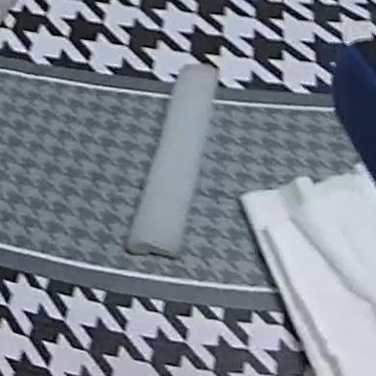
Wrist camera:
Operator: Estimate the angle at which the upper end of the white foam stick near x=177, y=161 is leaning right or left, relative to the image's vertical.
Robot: Right by 14 deg.
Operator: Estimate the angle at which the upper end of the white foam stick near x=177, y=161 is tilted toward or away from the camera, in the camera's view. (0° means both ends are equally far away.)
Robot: Away from the camera by 33 deg.
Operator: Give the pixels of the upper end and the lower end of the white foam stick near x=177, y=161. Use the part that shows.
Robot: x=200, y=62 and x=151, y=258
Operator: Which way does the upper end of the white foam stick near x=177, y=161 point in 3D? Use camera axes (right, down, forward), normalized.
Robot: x=0.18, y=-0.85, z=0.50
